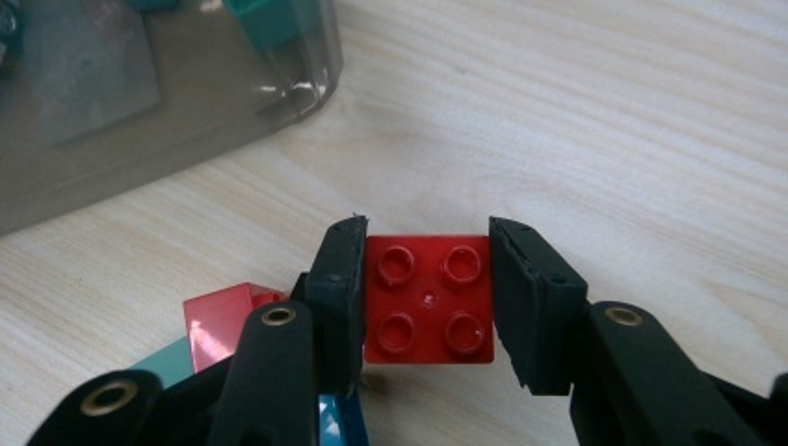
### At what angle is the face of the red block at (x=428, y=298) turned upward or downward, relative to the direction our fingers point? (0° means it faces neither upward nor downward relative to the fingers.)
up by 28 degrees

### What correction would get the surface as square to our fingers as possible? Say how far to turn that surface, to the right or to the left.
turn it left by 1 degree

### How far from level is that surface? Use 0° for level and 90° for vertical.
6 degrees

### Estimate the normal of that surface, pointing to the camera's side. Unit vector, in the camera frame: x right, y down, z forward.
[0.02, -0.18, -0.98]

